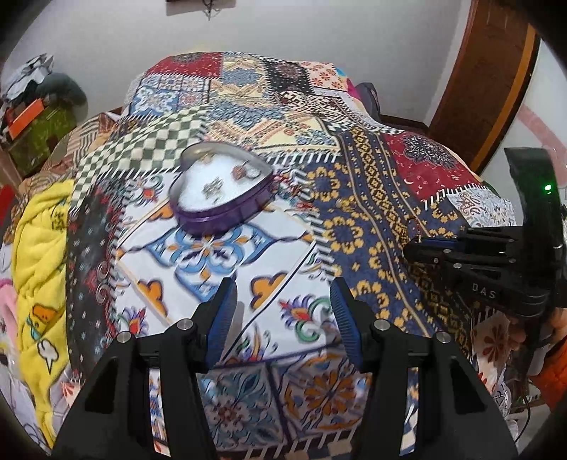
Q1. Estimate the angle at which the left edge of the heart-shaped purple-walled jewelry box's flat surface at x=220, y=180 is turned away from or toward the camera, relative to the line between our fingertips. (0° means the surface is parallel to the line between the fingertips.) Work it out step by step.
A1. Normal (right, down, forward): x=0.02, y=-0.53, z=-0.85
Line between the fingertips: x=1.00, y=0.01, z=0.01
Result: 1 degree toward the camera

